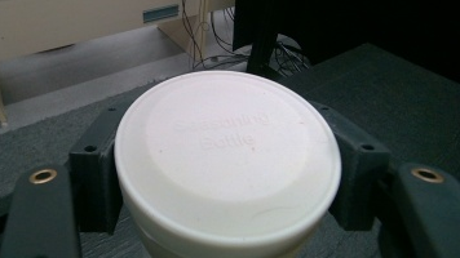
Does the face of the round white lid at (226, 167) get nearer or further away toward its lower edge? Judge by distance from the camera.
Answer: nearer
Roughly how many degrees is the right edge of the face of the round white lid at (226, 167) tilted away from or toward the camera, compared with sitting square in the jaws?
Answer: 0 degrees
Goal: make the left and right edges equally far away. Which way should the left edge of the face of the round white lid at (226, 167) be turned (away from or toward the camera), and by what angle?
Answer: turn it away from the camera by 7 degrees
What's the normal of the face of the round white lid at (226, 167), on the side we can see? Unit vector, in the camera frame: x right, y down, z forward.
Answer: x=0.11, y=-0.68, z=-0.72
